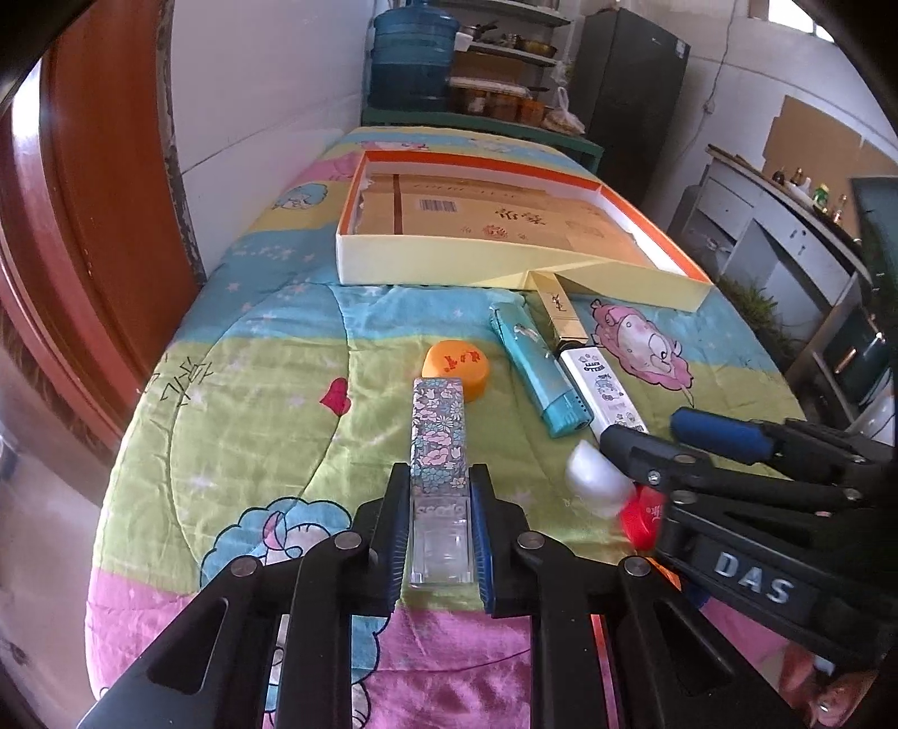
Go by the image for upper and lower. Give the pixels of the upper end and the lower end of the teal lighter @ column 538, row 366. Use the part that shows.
column 497, row 300 and column 575, row 433

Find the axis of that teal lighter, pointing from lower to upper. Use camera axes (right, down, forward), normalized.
x=-0.31, y=-0.74, z=0.60

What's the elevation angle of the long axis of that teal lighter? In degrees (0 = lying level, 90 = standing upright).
1 degree

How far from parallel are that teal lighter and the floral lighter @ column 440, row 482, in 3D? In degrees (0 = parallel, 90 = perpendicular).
17 degrees

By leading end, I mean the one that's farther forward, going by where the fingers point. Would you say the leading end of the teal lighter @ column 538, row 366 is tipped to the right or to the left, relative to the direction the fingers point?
Left

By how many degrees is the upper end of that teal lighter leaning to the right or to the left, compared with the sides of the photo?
Left by 30 degrees

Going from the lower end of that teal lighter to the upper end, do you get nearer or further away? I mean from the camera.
Further away

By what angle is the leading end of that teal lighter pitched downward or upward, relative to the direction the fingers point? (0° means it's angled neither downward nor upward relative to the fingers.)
Up by 39 degrees

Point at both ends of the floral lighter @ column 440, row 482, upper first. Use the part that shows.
column 439, row 377 and column 441, row 587

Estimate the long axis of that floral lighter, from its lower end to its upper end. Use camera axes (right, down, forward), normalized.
x=-0.02, y=-0.77, z=0.64

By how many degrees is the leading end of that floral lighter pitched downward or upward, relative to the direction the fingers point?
Up by 38 degrees

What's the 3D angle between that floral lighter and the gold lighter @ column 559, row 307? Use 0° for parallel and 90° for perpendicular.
6 degrees

